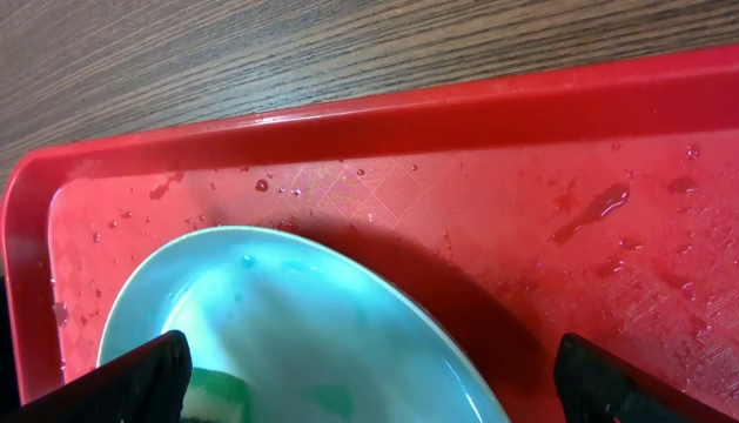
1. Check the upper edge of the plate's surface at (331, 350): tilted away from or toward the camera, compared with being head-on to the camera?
toward
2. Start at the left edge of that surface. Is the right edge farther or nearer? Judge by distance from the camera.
nearer
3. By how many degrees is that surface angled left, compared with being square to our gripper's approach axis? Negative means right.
24
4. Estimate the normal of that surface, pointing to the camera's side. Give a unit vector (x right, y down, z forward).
(-0.41, 0.10, -0.91)
